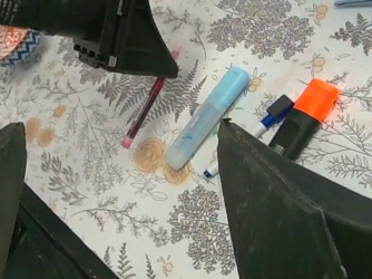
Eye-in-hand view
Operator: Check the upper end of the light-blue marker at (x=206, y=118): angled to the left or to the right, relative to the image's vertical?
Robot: right
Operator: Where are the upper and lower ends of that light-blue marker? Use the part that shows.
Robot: (x=242, y=69) and (x=170, y=166)
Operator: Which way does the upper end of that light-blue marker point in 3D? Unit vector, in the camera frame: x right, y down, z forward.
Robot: x=0.60, y=-0.80, z=-0.05
